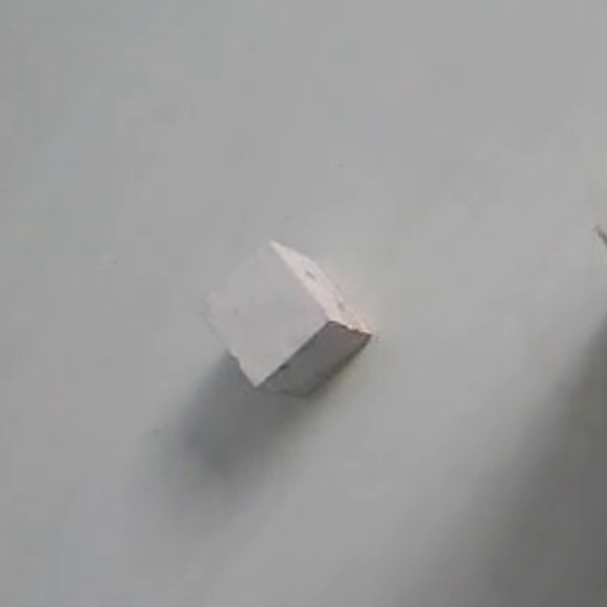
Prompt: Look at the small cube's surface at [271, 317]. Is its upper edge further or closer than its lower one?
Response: Further

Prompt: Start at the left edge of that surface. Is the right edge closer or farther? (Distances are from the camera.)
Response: Closer

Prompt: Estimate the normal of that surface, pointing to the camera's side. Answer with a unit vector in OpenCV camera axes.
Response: [-0.46, -0.18, -0.87]

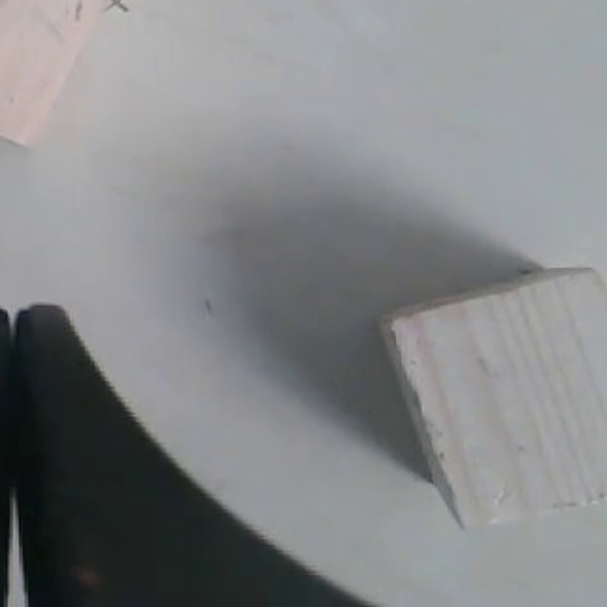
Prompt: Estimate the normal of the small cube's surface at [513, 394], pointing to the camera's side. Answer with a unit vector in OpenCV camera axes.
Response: [-0.03, 0.01, -1.00]

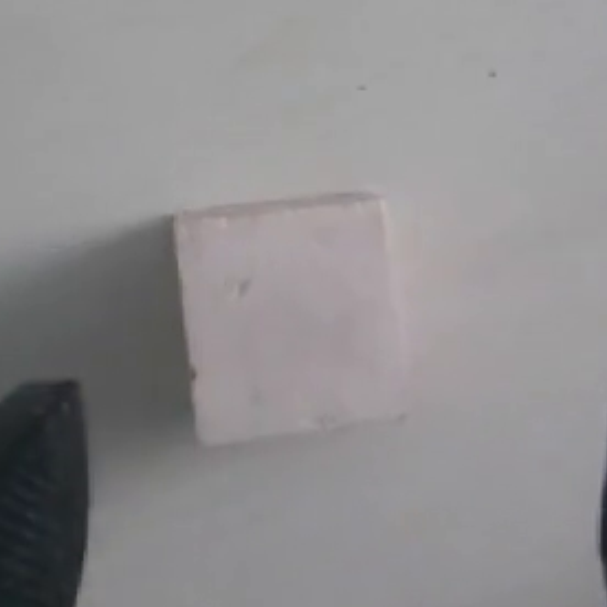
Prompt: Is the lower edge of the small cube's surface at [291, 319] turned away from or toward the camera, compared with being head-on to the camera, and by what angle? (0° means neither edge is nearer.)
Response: Away from the camera by 6 degrees

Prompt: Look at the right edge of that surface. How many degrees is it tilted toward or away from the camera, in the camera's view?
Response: Away from the camera by 4 degrees

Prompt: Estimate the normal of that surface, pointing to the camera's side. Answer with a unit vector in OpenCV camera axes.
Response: [0.09, 0.10, -0.99]

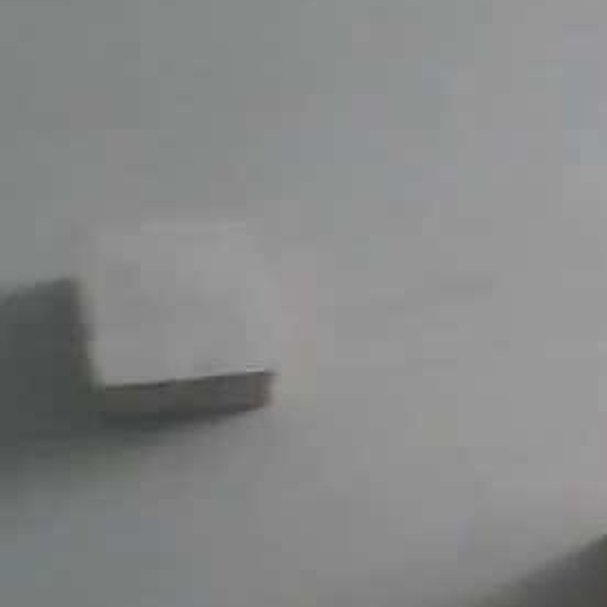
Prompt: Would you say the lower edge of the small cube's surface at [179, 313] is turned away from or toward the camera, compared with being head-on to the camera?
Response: Toward the camera

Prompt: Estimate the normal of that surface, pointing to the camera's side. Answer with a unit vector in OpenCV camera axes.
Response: [0.10, -0.33, -0.94]

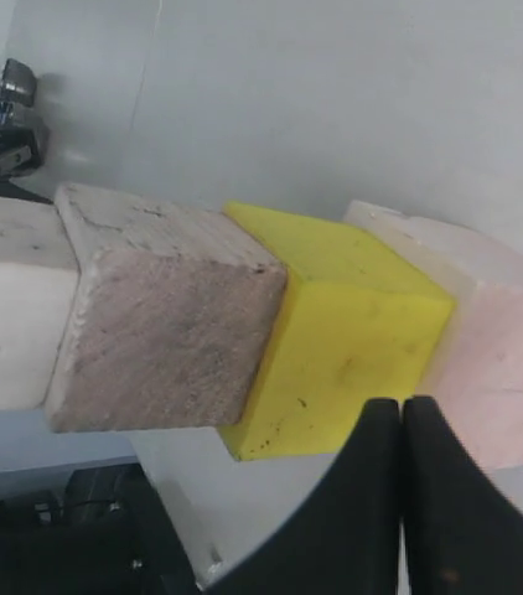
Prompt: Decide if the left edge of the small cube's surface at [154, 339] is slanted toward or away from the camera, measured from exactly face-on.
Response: Toward the camera

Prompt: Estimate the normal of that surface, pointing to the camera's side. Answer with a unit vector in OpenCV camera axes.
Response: [0.40, 0.41, -0.82]

